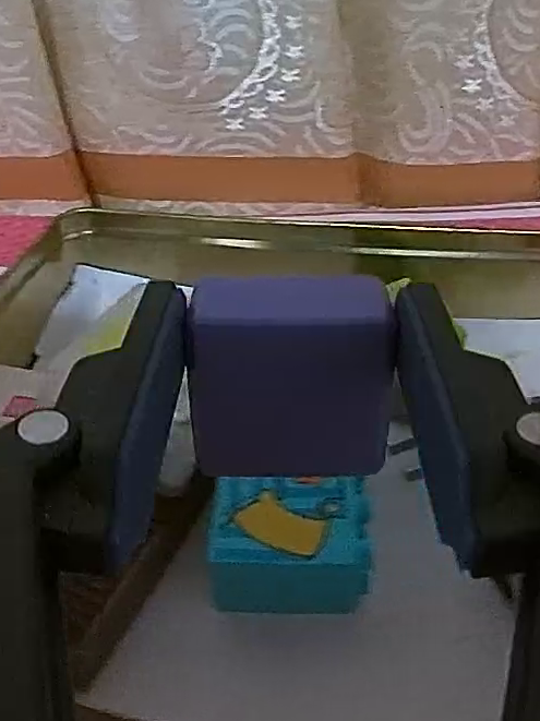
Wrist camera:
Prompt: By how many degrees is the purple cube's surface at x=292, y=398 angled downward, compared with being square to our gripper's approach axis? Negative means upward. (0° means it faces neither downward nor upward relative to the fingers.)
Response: 0

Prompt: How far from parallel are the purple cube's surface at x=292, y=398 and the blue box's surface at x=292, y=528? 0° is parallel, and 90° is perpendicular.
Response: 81 deg.

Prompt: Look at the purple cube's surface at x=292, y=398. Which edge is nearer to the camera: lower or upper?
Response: Upper.

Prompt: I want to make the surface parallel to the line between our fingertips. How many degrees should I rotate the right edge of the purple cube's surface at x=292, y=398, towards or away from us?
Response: 0 deg.

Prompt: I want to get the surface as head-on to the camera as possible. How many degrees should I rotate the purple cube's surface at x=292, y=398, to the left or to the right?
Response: 0 deg.

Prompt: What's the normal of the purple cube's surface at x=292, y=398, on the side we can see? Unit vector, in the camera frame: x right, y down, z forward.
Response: [-0.03, 0.57, -0.82]

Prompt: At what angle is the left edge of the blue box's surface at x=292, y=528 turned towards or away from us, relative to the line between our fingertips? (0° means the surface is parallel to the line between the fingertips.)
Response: Away by 2 deg.

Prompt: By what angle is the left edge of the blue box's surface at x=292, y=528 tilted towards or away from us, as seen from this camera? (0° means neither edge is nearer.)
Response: Away by 1 deg.

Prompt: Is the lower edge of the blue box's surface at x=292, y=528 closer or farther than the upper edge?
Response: Closer.

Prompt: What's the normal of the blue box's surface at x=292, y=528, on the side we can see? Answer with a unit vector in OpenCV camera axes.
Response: [-0.04, -0.72, -0.70]

